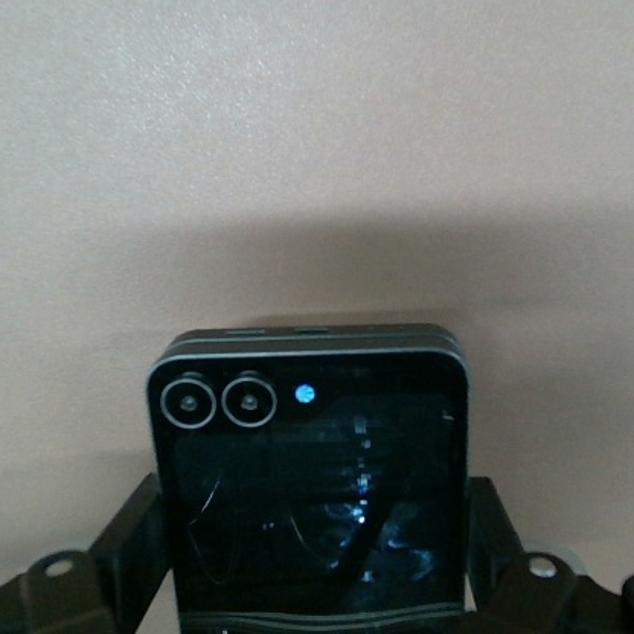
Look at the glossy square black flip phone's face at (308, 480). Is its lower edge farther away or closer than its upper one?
Farther away.
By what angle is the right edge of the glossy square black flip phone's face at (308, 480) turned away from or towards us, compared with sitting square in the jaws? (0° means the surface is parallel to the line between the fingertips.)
2 degrees away.
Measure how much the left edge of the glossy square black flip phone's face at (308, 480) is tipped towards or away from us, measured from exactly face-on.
2 degrees away.
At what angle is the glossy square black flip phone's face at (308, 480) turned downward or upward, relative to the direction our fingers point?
8 degrees down.
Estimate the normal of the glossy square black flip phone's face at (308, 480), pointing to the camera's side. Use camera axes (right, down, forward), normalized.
[-0.02, 0.29, -0.96]
